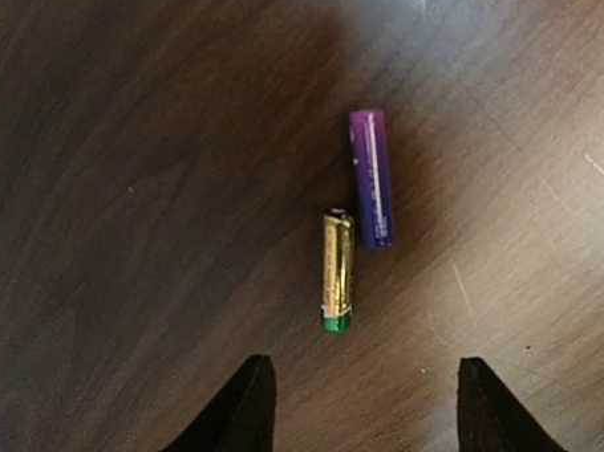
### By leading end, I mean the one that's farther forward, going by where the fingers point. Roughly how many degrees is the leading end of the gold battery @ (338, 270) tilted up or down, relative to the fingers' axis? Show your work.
Ends: upper (340, 208); lower (336, 331)
Axis, lower to upper (right, down, forward): (0.01, -0.95, -0.32)
Fingers: (0.12, -0.56, 0.82)
Result: Up by 74 degrees

